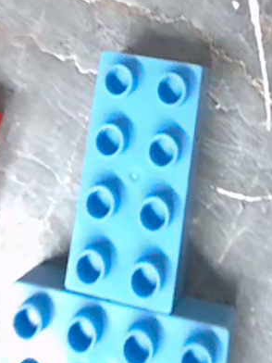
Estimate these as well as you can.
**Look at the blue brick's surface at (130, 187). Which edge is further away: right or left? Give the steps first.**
Normal (right, down, forward): (-0.22, 0.13, -0.97)
Result: left

